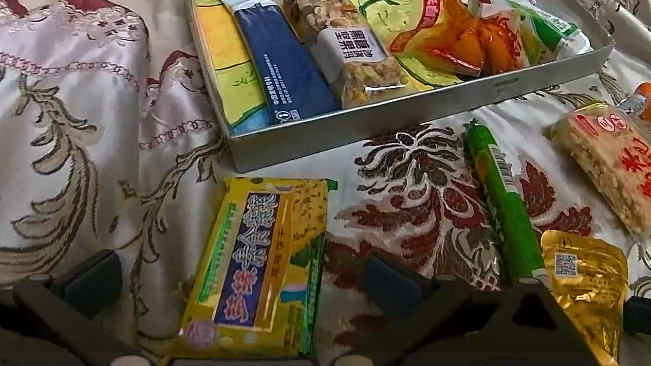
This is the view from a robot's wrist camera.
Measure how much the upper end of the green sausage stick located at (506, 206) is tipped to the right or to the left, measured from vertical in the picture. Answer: 19° left
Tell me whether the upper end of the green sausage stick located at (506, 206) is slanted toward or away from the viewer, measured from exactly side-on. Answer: Away
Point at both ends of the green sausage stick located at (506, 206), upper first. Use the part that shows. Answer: (472, 121) and (531, 294)
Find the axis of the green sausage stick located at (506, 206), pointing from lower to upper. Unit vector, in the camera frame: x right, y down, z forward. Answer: x=-0.01, y=-0.74, z=0.67
